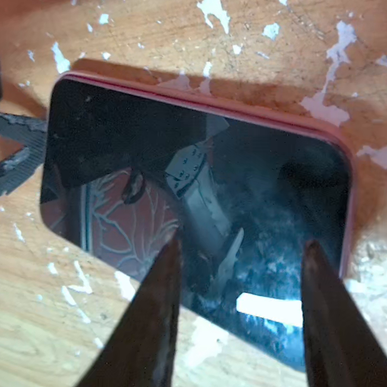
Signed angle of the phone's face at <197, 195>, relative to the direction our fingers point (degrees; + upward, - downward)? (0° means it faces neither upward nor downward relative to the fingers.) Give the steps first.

Normal (right, down, forward): (-0.54, 0.31, -0.78)
Fingers: (0.09, -0.73, 0.68)
Result: 26

